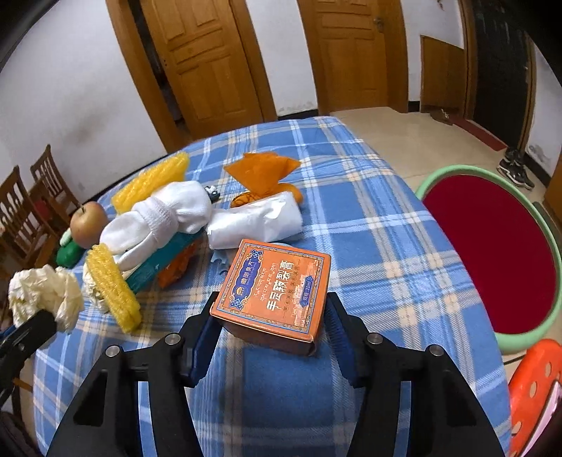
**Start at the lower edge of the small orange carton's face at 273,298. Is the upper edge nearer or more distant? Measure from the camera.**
More distant.

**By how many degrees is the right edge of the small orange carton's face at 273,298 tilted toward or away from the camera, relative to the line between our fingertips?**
5 degrees toward.

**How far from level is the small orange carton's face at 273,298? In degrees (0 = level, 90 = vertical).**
7 degrees.

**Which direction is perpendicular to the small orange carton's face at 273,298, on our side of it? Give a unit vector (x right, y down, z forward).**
[-0.06, -0.64, -0.76]

